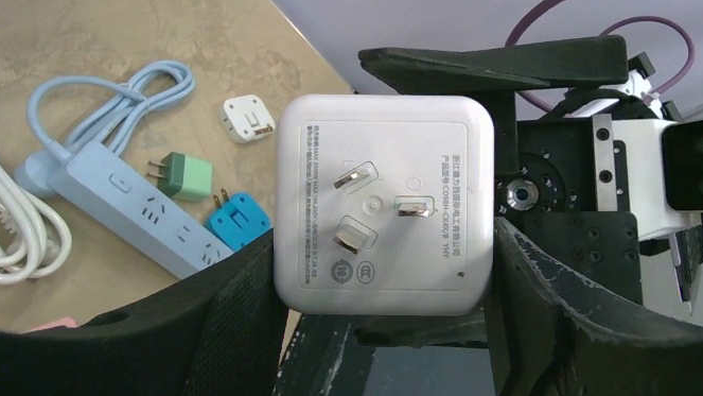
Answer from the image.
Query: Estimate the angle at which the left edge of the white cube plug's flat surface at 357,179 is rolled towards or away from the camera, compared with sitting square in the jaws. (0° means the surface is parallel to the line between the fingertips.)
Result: away from the camera by 1 deg
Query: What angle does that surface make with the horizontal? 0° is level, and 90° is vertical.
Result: 59 deg
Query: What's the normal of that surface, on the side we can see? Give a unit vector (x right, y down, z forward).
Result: [-0.15, 0.00, -0.99]
